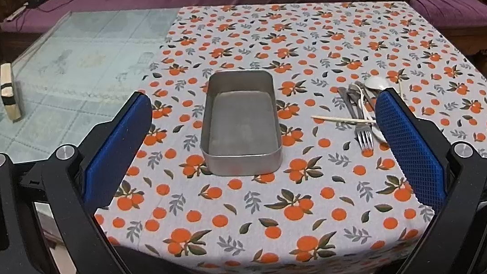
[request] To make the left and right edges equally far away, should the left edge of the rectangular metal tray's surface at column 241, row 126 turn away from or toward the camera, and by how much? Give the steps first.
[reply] Normal (right, down, forward): [-0.06, -0.63, -0.78]
Result: turn it 5° toward the camera
